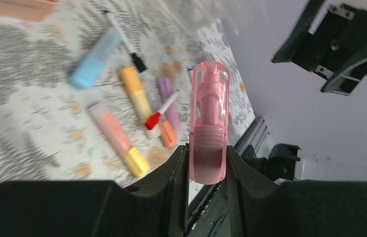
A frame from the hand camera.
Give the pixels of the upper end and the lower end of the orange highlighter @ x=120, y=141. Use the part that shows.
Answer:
x=94, y=105 and x=145, y=175
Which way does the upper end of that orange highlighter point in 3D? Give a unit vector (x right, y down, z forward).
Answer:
[-0.50, -0.84, -0.20]
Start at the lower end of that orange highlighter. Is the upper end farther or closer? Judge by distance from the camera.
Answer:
closer
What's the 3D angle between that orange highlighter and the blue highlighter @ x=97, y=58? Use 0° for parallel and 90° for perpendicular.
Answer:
63 degrees
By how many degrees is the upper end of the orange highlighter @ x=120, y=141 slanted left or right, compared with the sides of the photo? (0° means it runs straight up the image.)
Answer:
left by 36 degrees
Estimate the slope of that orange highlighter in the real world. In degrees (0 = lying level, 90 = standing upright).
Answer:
4 degrees
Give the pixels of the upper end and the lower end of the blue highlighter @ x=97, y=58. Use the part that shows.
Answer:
x=117, y=29 and x=77, y=87
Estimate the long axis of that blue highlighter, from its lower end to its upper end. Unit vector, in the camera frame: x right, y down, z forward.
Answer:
[0.18, -0.79, 0.59]
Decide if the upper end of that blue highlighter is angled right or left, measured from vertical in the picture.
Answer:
right
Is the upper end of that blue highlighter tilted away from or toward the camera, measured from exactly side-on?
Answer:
away
